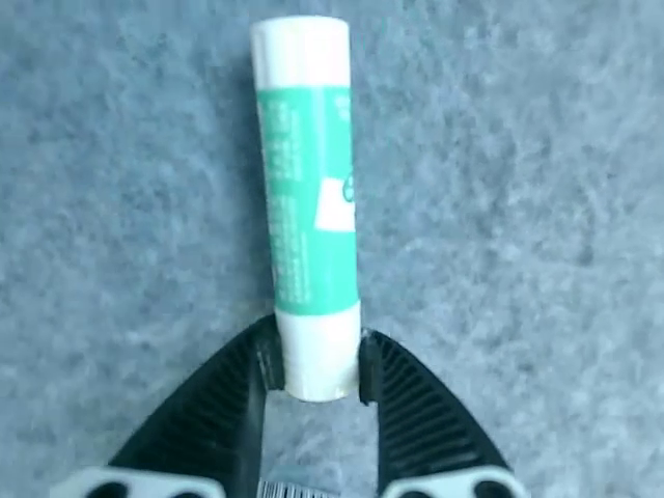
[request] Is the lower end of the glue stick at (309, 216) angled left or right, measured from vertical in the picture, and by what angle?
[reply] 4° right
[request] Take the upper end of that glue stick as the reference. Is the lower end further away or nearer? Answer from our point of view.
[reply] Further away
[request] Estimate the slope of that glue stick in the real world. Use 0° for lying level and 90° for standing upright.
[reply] 1°
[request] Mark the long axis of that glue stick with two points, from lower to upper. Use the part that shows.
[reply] (321, 401) and (295, 17)
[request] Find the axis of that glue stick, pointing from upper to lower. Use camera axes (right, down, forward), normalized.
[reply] x=0.05, y=0.94, z=0.34
